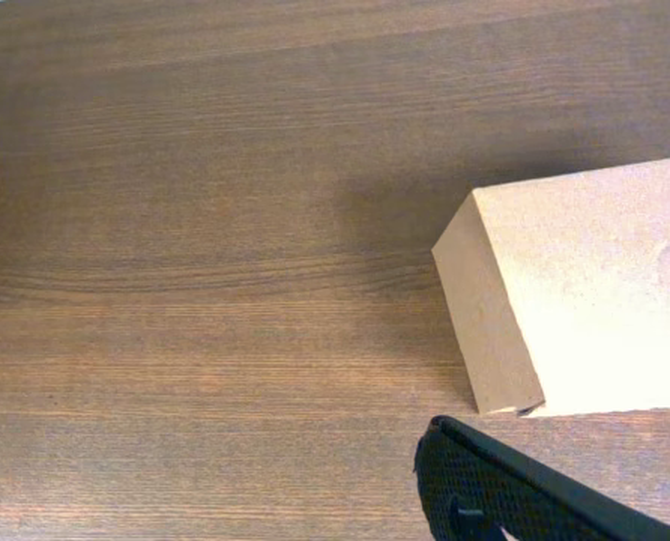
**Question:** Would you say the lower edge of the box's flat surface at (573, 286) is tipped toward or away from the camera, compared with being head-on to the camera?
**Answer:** toward the camera

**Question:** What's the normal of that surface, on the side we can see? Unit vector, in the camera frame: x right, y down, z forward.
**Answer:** (0.06, -0.37, -0.93)

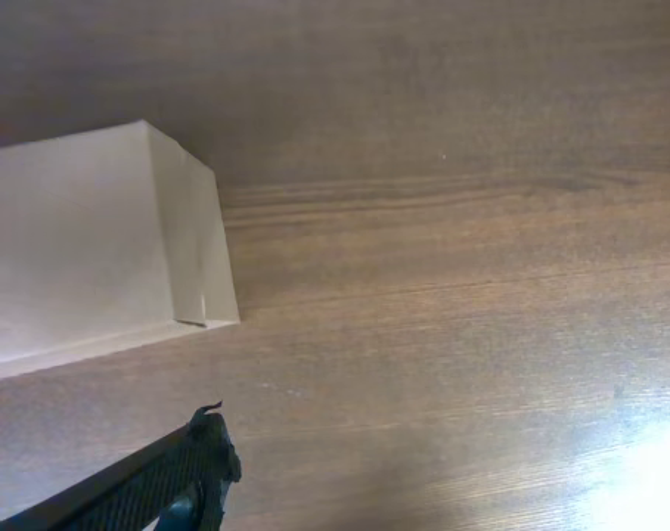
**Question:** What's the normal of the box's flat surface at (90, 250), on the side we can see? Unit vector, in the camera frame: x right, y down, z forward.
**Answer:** (-0.21, -0.17, -0.96)

